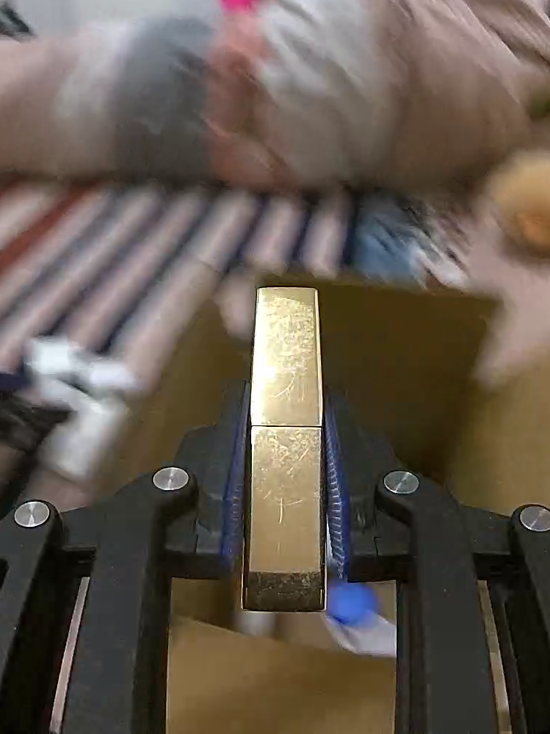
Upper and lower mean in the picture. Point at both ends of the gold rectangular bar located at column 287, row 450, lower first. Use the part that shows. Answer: column 285, row 611 and column 288, row 287
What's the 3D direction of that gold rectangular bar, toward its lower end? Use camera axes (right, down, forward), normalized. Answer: x=-0.02, y=0.86, z=-0.51
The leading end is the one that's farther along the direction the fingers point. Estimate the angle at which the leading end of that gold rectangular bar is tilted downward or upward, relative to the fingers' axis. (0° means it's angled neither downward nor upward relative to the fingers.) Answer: 34 degrees upward
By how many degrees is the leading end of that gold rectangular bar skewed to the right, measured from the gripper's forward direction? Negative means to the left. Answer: 1
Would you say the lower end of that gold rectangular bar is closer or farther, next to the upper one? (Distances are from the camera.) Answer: closer
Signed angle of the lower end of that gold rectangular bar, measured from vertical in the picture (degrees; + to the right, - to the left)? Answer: -1
